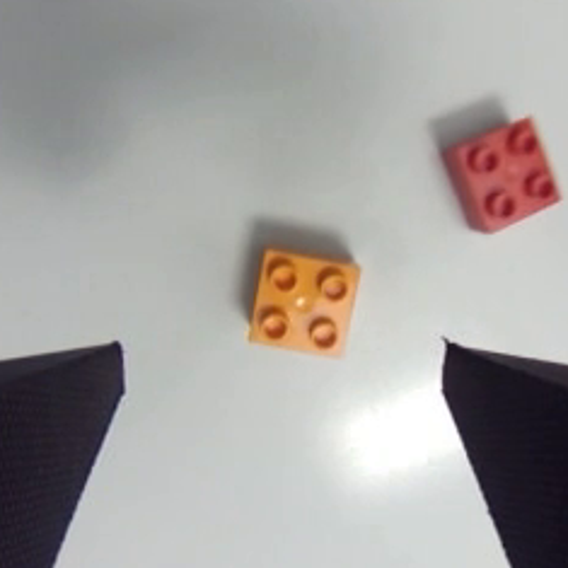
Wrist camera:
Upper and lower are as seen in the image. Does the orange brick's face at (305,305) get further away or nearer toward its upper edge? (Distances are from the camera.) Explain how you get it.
Normal (right, down, forward): [0.01, 0.15, -0.99]
Result: nearer
